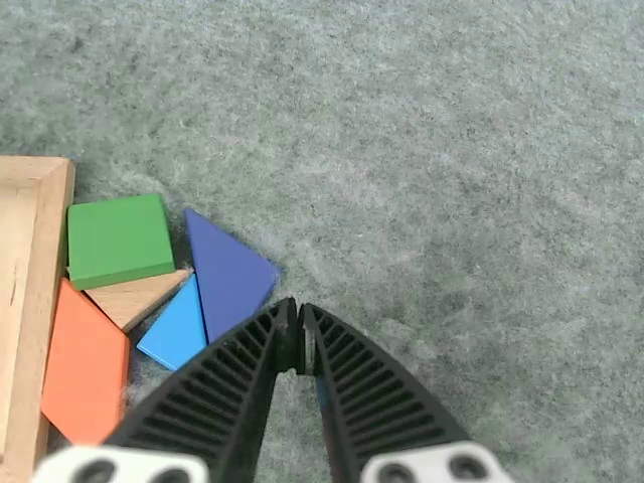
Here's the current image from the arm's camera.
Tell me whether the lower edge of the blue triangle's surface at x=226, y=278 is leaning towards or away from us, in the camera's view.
Towards us.

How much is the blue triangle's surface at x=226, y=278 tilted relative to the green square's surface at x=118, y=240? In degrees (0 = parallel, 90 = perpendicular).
7 degrees.

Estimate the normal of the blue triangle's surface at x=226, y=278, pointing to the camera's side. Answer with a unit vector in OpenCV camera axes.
[0.20, -0.34, -0.92]

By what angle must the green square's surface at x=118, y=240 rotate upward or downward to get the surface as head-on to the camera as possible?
Turn it downward by 28 degrees.

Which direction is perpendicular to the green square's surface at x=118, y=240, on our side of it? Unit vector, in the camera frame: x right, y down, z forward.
[0.20, -0.46, -0.86]

